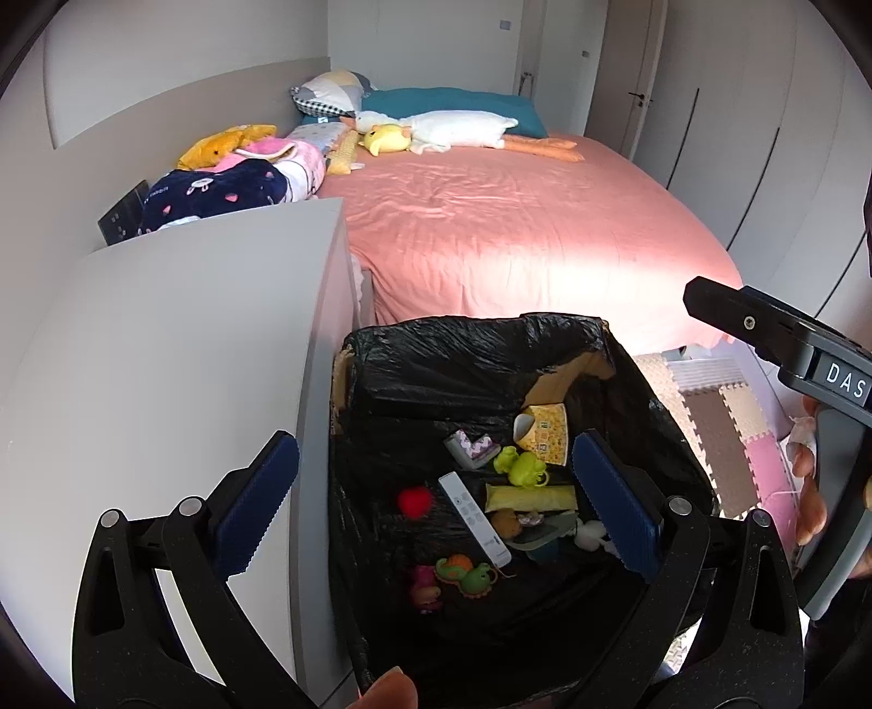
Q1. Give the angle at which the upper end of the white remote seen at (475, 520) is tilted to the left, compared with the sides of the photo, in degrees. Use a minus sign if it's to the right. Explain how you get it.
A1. Ends: upper (445, 474); lower (505, 564)
Result: 34

